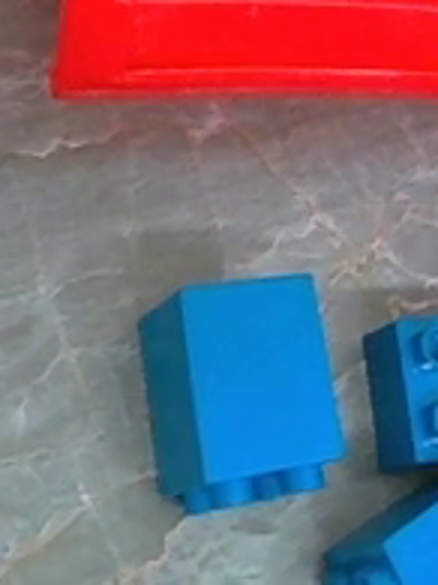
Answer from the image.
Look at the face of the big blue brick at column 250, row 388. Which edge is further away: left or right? right
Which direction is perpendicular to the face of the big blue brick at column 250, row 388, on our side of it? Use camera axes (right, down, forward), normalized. (0.28, -0.19, -0.94)
